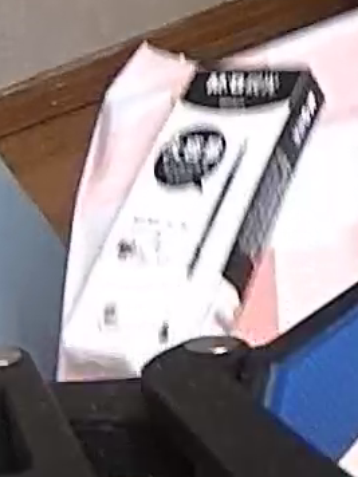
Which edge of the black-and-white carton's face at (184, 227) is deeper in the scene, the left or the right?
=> the left edge
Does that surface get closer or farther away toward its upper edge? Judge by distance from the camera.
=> farther away
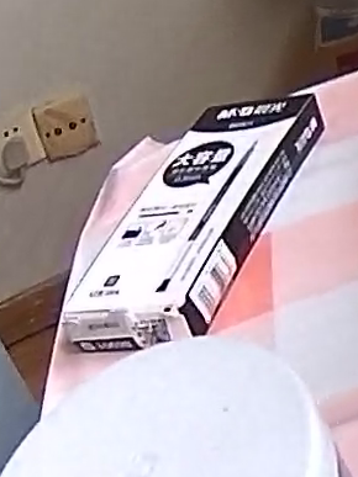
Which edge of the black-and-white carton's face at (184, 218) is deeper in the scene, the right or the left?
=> the left edge
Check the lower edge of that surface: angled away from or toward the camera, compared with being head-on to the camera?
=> toward the camera
